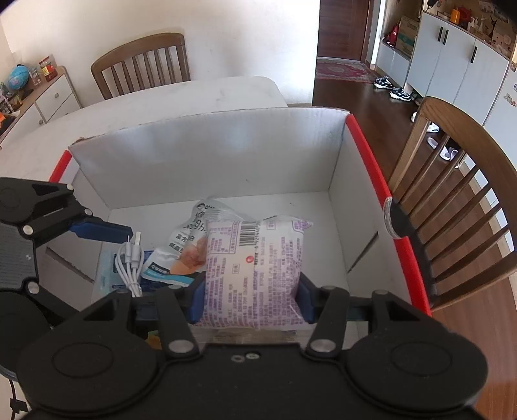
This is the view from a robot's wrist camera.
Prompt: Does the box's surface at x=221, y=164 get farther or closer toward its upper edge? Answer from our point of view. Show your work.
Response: Normal (right, down, forward): (0.07, 0.79, -0.61)
Result: closer

